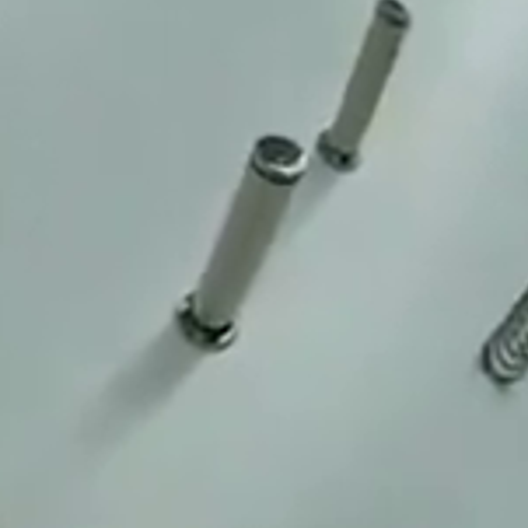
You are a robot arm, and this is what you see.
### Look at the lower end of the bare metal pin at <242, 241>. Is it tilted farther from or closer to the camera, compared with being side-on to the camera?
farther

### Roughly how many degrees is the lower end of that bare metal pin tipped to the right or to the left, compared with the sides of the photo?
23° left

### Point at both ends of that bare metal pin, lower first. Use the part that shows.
<196, 344> and <284, 138>

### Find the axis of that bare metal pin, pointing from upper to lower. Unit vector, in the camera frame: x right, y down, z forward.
x=-0.31, y=0.63, z=0.71

